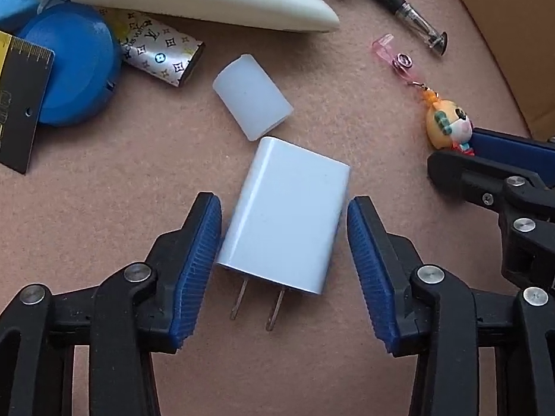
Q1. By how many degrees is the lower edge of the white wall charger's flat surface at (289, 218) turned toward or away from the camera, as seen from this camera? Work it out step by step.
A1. Normal (right, down, forward): (0.23, -0.21, -0.95)
Result: 11 deg toward

